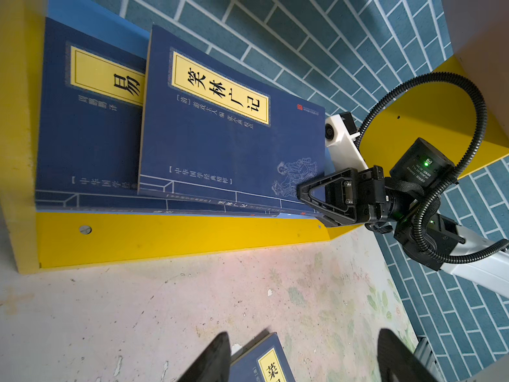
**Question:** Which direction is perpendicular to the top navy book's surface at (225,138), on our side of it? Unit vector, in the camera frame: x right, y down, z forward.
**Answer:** [0.44, -0.18, -0.88]

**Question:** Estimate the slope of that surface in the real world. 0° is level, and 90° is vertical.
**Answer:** 21°

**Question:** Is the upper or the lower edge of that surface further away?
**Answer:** the upper edge

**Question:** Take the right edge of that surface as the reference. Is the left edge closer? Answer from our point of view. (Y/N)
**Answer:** Y

